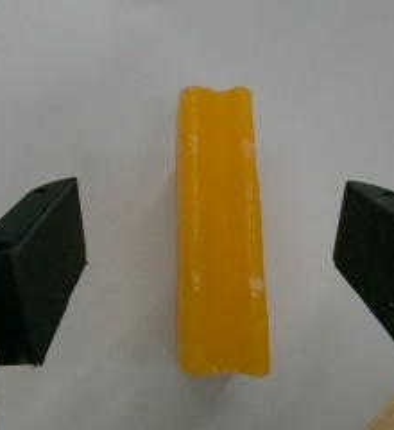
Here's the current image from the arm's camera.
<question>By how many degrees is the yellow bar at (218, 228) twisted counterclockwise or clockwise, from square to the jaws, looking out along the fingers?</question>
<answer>1 deg counterclockwise.</answer>
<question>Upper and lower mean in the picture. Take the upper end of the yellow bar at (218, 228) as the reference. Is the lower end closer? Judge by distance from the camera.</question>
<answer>Yes.</answer>
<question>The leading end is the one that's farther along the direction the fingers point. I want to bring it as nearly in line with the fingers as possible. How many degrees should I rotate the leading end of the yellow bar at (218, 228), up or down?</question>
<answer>Turn it 53 deg down.</answer>
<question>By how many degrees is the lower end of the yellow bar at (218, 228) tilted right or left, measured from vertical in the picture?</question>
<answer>2 deg right.</answer>
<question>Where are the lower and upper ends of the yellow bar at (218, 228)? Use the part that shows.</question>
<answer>(224, 375) and (212, 85)</answer>
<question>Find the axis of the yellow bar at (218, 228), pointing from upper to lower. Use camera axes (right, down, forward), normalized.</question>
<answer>x=0.02, y=0.95, z=-0.33</answer>
